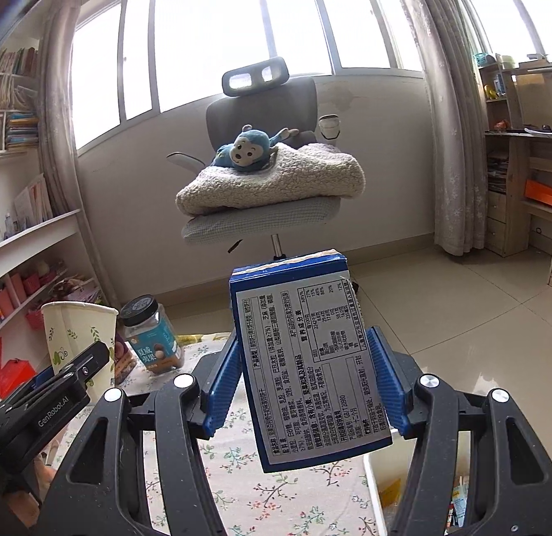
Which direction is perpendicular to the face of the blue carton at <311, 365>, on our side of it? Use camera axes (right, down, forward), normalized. (-0.10, -0.42, -0.90)
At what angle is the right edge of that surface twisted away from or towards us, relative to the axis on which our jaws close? 1° away.
